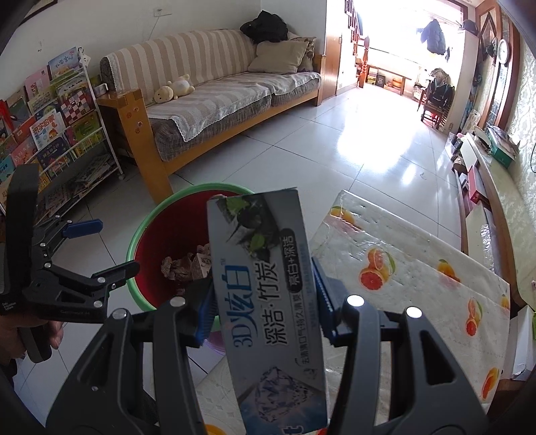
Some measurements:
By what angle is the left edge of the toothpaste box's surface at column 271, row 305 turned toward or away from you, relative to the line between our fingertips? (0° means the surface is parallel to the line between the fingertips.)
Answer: 2° away from me
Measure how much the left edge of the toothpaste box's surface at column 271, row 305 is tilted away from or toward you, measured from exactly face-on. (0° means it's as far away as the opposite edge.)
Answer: 0°
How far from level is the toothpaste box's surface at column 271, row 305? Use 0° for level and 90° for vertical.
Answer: 19°
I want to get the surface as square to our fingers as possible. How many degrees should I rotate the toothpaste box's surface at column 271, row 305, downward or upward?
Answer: turn it 38° downward
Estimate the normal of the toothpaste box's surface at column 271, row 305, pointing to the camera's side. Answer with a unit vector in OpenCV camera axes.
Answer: x=-0.02, y=-0.36, z=-0.93
